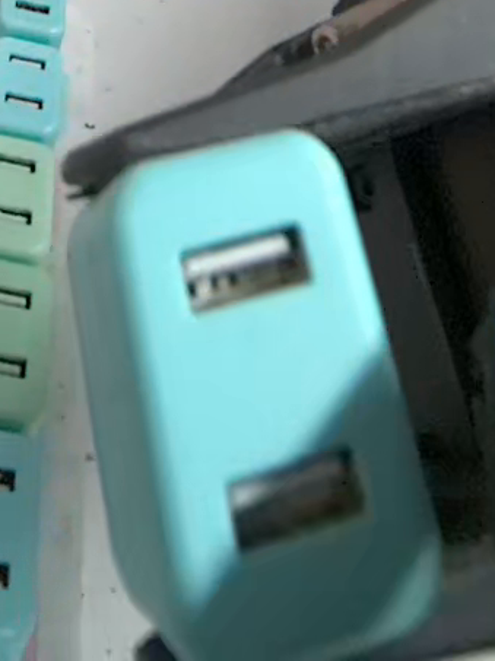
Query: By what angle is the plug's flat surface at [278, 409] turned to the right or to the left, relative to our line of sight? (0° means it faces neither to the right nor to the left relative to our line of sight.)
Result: 12 degrees right
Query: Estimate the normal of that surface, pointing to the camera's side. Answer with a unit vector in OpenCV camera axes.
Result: x=0.19, y=0.00, z=-0.98
